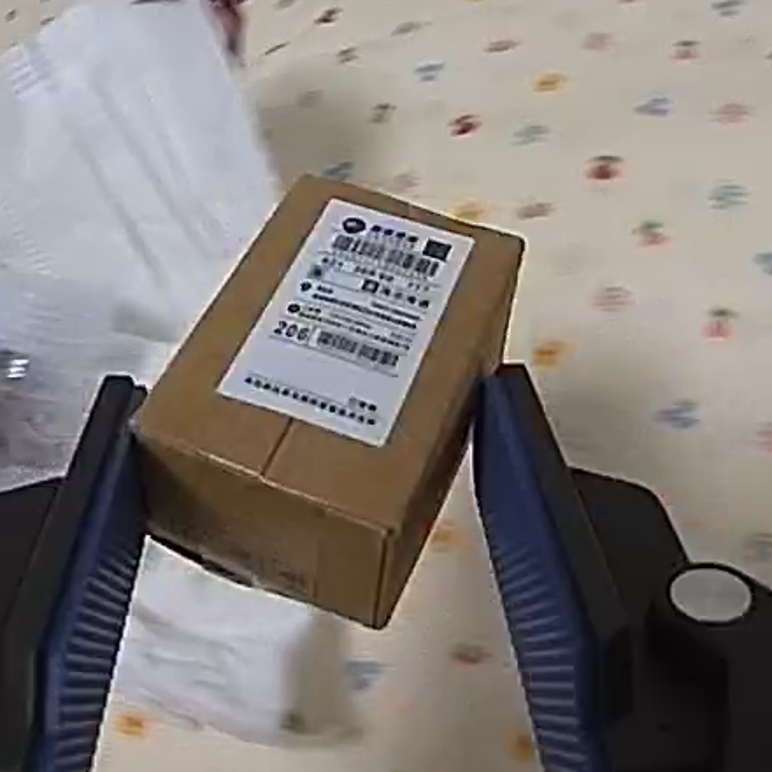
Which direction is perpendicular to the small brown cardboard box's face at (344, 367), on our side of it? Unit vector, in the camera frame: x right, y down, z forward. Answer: [0.17, -0.58, -0.80]
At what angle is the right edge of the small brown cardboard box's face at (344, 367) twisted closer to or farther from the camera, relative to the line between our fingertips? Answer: Farther from the camera by 7 degrees
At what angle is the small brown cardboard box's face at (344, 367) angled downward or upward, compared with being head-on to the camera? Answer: Upward by 37 degrees
